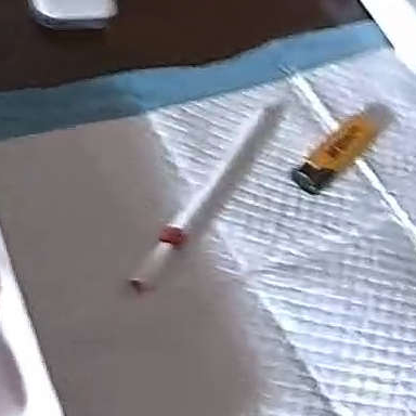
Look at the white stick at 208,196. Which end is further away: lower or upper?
The upper end

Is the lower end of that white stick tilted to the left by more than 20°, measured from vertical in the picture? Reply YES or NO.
YES

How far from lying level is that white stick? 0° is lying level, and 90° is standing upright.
1°

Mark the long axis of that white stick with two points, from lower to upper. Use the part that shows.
131,288 and 281,100

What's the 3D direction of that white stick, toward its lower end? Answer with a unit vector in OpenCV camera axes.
(-0.48, 0.65, -0.59)

